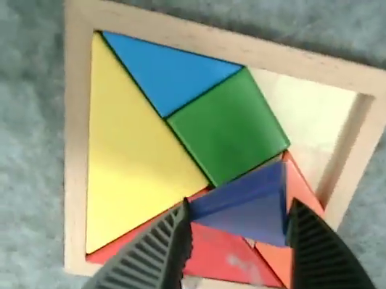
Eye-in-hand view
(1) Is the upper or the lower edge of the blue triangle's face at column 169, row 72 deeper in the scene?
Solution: Lower.
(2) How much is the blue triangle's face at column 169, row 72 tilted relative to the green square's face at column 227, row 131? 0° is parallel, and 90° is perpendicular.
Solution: 1°.
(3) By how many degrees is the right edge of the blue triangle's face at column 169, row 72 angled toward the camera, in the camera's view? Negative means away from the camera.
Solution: 8
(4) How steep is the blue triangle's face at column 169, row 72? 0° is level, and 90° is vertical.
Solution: 1°.
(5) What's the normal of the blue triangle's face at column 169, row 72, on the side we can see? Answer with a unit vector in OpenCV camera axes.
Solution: [-0.08, 0.40, -0.91]
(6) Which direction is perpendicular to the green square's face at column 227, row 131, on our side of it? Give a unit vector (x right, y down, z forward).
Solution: [-0.06, 0.39, -0.92]
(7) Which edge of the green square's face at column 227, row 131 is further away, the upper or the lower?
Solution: Lower.
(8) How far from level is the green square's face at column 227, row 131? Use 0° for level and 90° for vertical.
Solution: 1°.
